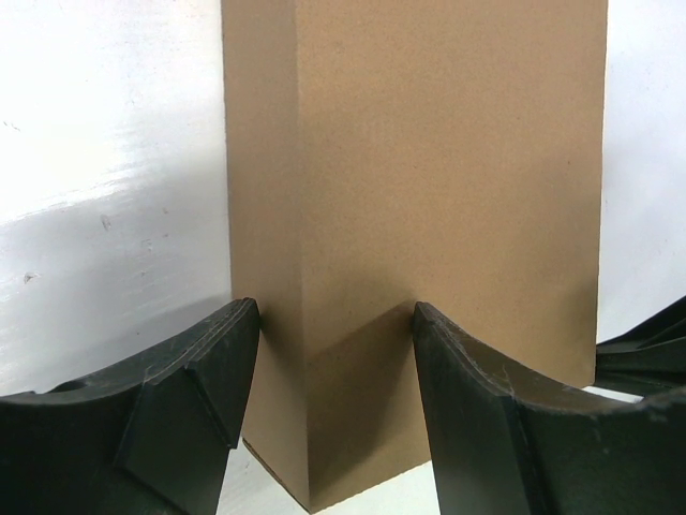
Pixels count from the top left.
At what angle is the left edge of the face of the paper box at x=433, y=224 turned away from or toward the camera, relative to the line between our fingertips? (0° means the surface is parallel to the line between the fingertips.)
Toward the camera by 34°.

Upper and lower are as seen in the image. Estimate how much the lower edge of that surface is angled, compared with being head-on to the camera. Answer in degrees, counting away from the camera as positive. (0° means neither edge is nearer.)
0

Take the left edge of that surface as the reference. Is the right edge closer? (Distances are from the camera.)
No.

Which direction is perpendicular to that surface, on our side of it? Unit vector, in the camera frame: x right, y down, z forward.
x=0.53, y=0.06, z=-0.84

